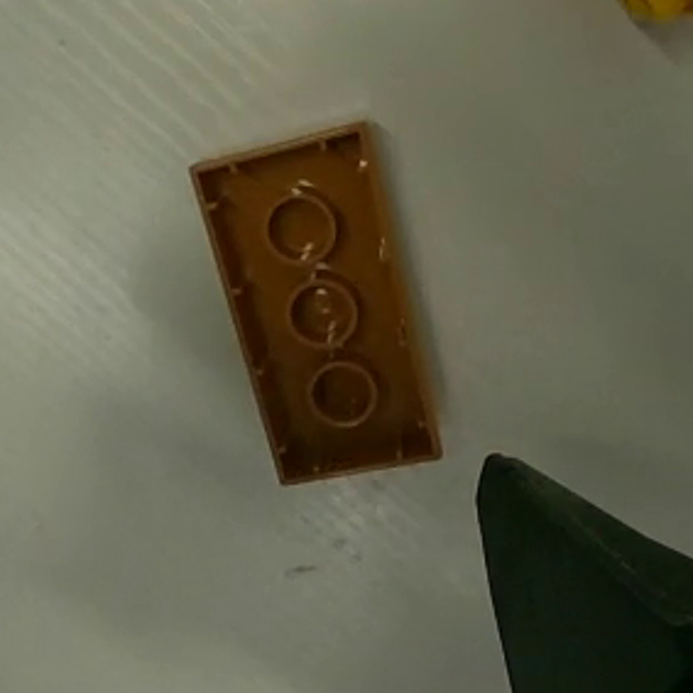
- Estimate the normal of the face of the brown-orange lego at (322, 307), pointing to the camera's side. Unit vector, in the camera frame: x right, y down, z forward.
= x=-0.02, y=0.30, z=-0.95
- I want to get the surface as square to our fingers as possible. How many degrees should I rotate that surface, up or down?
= Turn it down by 31°
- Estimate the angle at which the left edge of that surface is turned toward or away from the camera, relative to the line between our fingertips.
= Away by 6°
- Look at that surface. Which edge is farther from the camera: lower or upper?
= Lower
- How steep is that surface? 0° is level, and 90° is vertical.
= 4°
